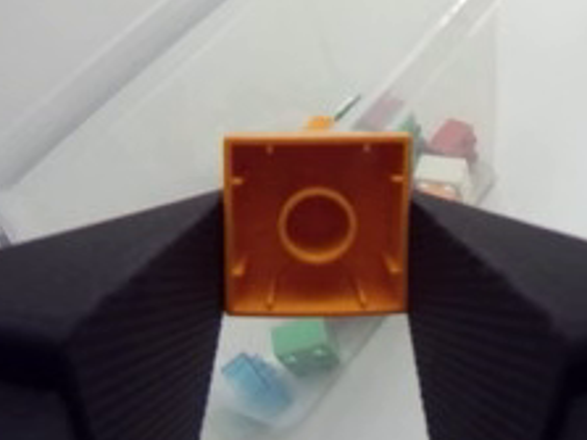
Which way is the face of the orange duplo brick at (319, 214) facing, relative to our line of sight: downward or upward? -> Downward.
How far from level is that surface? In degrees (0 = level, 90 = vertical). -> 53°.
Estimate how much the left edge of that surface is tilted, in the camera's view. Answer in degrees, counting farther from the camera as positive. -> -3
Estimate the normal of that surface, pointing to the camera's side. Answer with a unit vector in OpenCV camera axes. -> (0.00, 0.22, -0.97)
